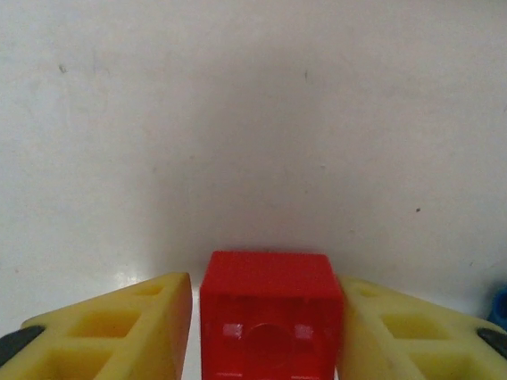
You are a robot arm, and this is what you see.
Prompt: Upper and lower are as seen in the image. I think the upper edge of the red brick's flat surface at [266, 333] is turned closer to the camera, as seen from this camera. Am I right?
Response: Yes

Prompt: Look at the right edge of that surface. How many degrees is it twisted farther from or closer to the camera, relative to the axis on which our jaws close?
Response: 1° closer

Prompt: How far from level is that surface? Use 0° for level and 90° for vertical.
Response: 2°

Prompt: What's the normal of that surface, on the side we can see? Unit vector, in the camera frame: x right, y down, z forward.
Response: [-0.04, 0.25, -0.97]

